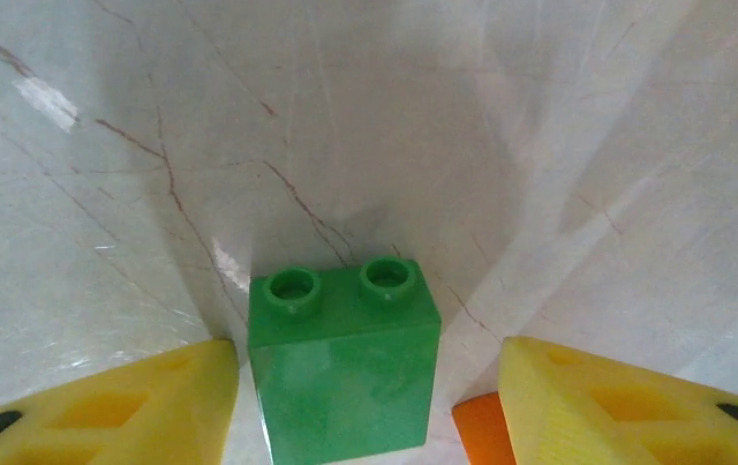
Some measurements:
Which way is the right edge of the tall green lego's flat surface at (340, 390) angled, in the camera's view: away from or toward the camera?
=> Away from the camera
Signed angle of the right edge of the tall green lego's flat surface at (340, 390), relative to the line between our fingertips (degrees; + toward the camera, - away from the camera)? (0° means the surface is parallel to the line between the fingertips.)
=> -11
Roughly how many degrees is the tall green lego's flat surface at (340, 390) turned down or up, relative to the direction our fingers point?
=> Down by 4 deg
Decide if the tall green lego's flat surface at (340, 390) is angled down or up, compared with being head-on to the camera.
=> Down
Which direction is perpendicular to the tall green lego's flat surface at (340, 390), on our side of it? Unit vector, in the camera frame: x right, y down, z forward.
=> [0.20, 0.57, -0.79]
